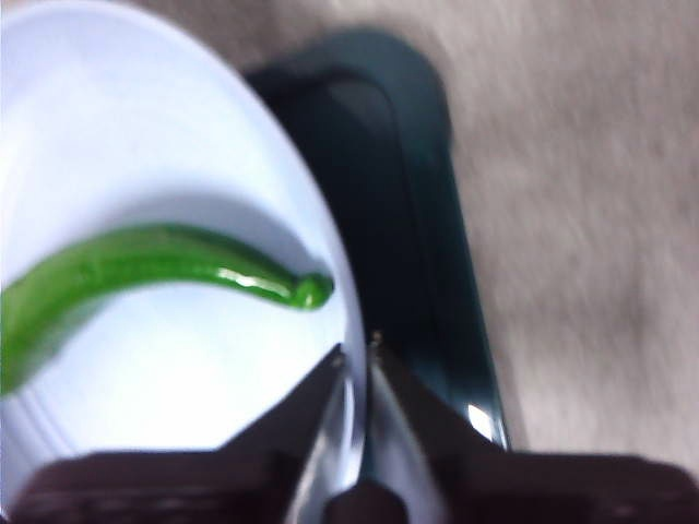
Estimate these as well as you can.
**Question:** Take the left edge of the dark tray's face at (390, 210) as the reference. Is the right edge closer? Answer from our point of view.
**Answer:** Yes

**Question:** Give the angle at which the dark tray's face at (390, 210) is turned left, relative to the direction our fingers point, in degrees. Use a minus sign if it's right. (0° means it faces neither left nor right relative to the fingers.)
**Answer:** 26

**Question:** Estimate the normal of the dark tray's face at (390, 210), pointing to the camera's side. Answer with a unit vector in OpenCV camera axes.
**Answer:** [-0.44, 0.15, -0.89]

